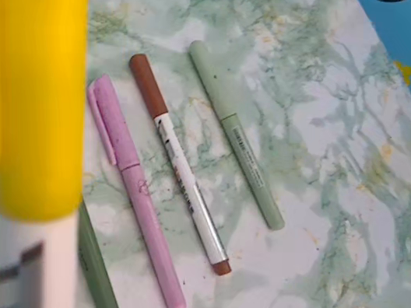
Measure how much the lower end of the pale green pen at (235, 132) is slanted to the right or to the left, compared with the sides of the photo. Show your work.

Ends: lower (277, 230); upper (195, 41)
Result: right by 23 degrees

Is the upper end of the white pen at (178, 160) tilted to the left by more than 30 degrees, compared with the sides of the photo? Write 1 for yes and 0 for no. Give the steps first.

Ends: upper (136, 54); lower (224, 274)
Result: 0

